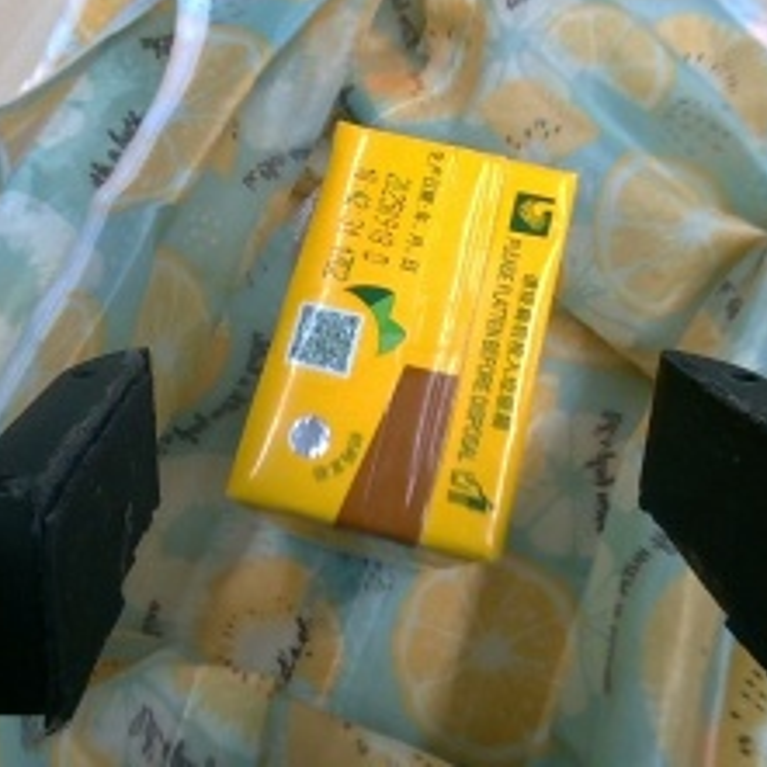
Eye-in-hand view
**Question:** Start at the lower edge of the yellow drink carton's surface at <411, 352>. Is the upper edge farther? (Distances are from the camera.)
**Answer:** yes

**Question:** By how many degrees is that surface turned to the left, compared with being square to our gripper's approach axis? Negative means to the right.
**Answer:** 0

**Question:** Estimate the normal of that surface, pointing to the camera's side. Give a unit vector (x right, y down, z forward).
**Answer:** (0.07, -0.24, -0.97)

